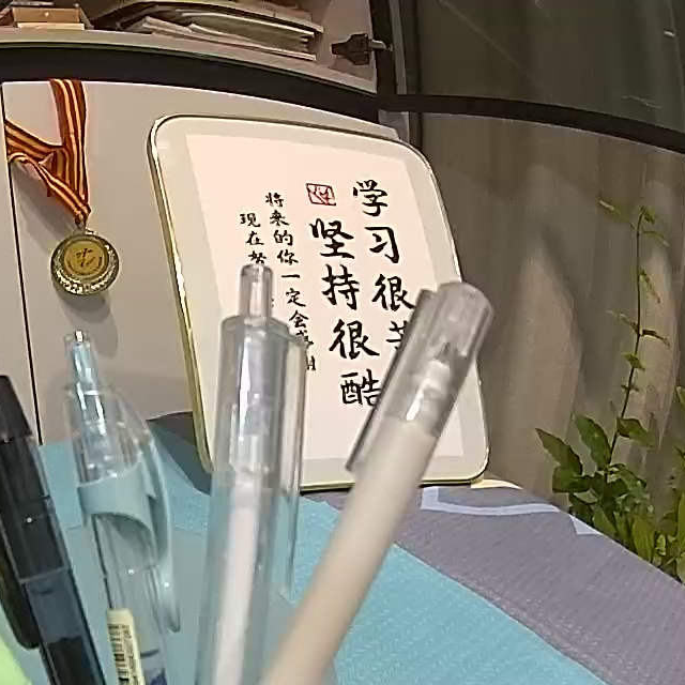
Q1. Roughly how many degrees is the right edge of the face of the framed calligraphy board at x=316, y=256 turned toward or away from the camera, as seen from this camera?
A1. 27 deg away

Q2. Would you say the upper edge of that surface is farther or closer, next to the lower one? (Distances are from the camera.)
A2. farther

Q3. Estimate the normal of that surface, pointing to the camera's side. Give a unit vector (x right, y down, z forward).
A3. x=0.46, y=-0.25, z=-0.85

